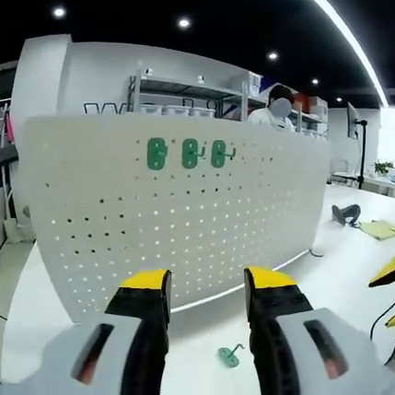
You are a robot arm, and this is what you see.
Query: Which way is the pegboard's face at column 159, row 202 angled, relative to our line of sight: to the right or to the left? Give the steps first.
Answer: Normal (right, down, forward): x=0.46, y=0.27, z=-0.85
Result: To the right.
